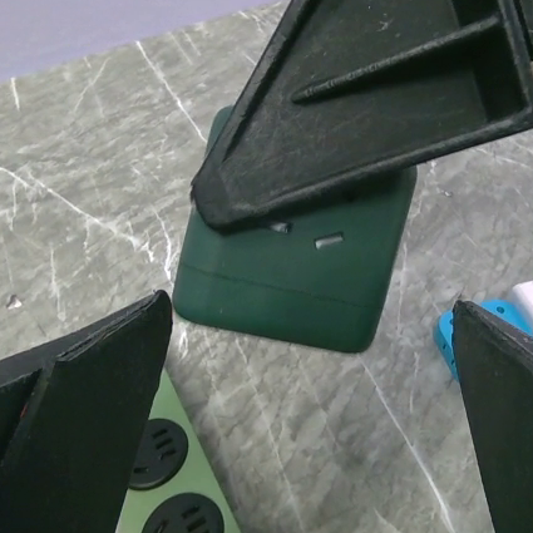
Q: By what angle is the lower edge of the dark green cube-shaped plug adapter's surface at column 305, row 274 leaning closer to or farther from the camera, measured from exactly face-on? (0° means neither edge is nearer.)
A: 9° farther from the camera
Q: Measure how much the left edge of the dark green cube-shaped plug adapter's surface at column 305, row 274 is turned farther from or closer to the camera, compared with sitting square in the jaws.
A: 8° closer to the camera
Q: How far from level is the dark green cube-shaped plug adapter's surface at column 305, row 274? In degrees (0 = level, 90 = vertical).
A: 48°
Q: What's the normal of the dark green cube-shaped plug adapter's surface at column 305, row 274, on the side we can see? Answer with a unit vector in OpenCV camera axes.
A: x=0.00, y=0.14, z=-0.99
